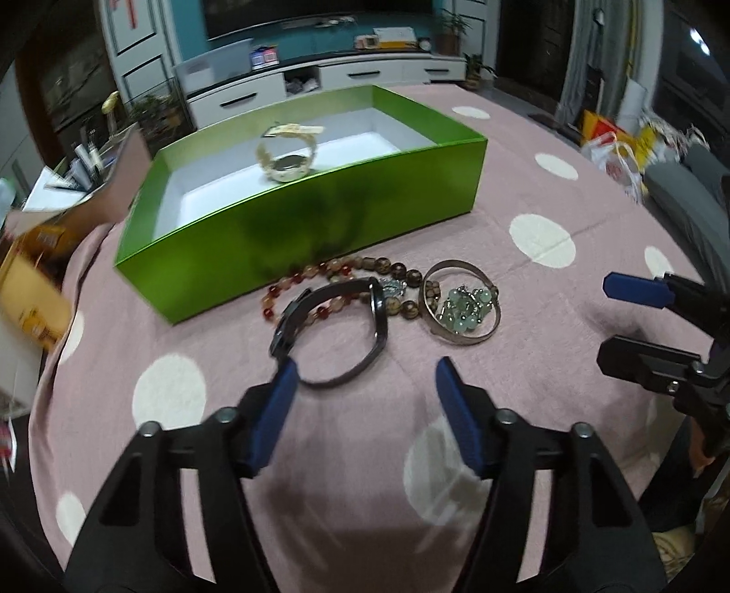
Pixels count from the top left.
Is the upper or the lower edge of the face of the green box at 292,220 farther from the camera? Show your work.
Normal (right, down, forward): (0.42, 0.75, -0.51)
Result: lower

